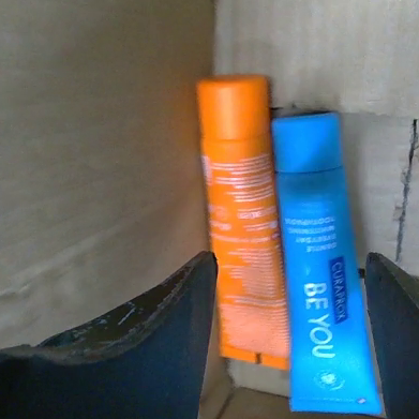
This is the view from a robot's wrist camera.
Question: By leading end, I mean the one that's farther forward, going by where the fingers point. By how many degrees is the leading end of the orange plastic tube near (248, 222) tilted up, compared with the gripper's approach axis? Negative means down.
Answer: 59

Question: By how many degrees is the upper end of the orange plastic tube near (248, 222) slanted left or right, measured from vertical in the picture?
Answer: 4° left.

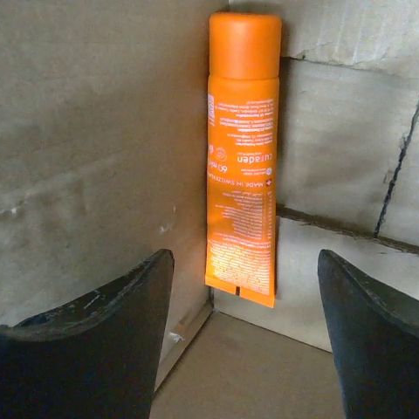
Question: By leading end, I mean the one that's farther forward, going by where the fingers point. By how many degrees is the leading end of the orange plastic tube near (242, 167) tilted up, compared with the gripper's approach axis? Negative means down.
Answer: 71

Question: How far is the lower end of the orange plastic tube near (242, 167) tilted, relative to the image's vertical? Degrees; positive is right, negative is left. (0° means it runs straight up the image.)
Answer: -1

